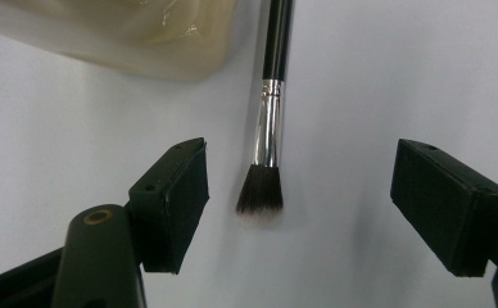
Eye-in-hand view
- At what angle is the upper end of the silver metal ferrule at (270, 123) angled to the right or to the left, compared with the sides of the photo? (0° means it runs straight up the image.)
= to the right by 4 deg
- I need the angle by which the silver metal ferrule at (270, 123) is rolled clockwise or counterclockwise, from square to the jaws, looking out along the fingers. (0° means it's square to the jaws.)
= clockwise by 5 deg
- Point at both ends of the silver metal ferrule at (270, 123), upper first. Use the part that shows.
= (273, 79) and (266, 166)
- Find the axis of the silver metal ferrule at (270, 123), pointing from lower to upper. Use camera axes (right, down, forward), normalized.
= x=0.07, y=-0.99, z=-0.12
